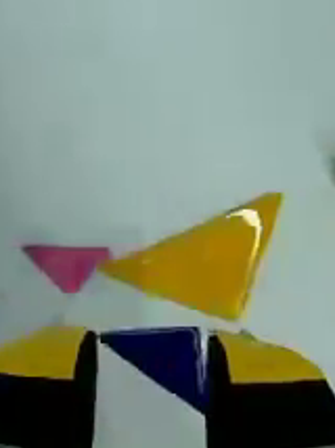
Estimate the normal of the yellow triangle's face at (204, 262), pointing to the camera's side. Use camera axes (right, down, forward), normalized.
(0.05, -0.03, -1.00)
